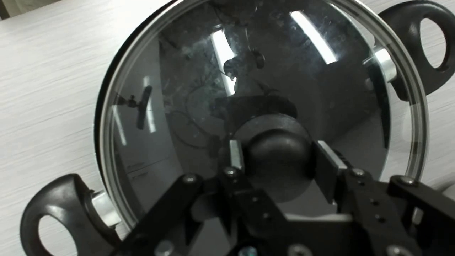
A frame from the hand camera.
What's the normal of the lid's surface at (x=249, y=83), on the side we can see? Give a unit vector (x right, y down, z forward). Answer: [0.02, 0.16, -0.99]
